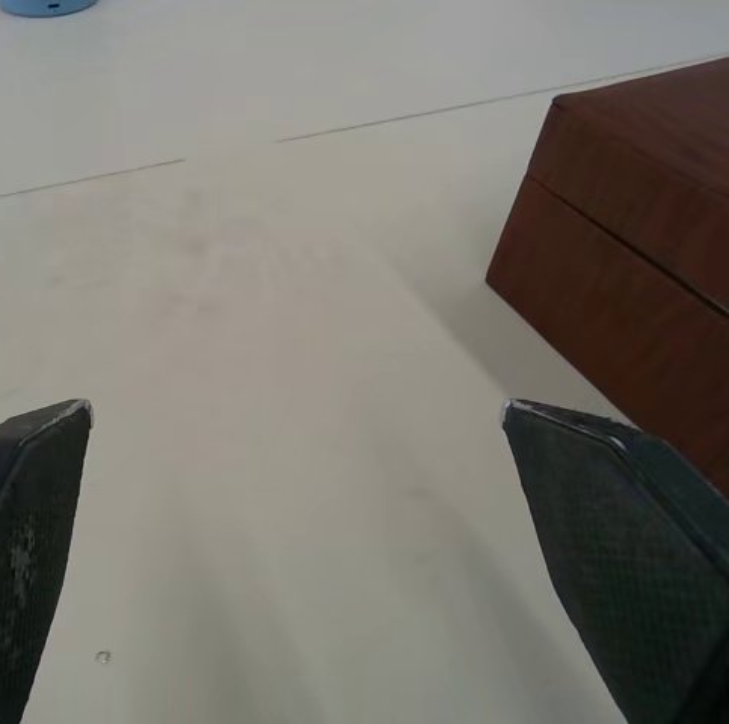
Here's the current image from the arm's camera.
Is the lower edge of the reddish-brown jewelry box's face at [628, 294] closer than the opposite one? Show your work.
Normal (right, down, forward): x=-0.84, y=0.28, z=-0.46
Result: no
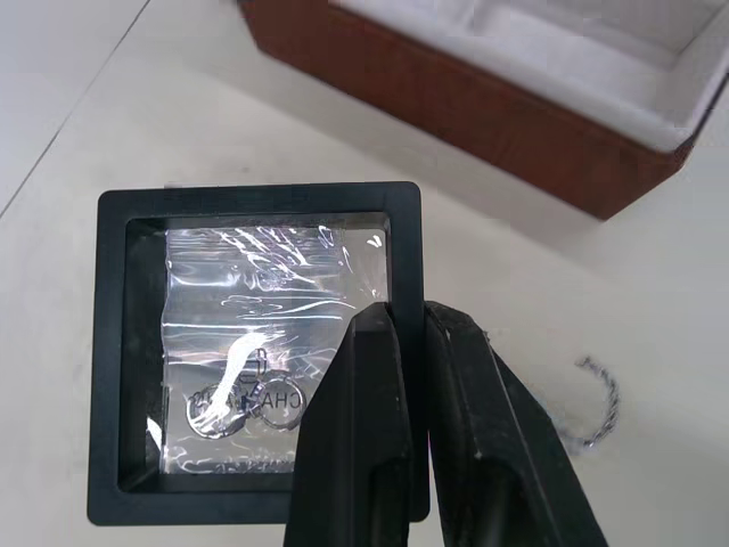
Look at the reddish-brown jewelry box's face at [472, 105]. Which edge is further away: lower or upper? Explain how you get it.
Normal (right, down, forward): x=-0.51, y=0.85, z=-0.11
Result: lower
